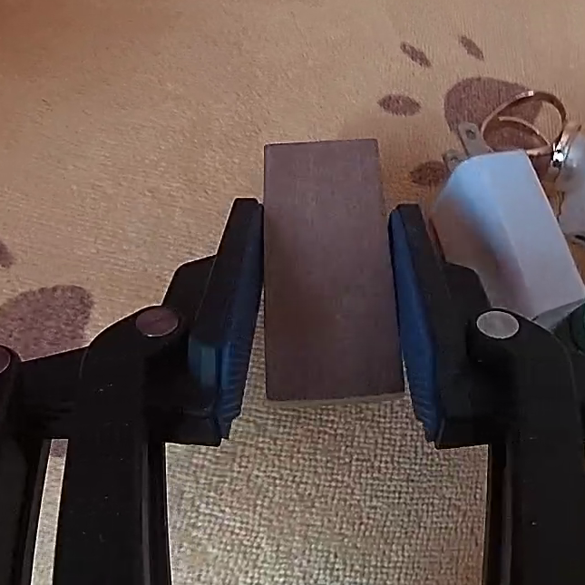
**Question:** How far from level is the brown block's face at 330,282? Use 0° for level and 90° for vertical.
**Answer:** 15 degrees

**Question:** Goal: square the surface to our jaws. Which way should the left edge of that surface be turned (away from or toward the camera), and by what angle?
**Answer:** turn it 5 degrees toward the camera

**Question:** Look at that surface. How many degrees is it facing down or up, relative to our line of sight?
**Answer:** 14 degrees up

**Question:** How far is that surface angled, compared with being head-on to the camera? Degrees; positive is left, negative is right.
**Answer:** 3

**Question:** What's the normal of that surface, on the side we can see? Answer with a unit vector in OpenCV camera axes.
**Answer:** x=-0.12, y=-0.22, z=-0.97

